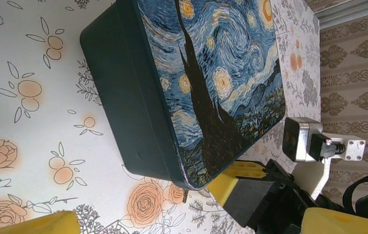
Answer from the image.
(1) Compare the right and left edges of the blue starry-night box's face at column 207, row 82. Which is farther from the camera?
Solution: Right
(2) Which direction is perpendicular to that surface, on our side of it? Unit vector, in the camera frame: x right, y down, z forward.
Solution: [0.70, -0.07, -0.71]
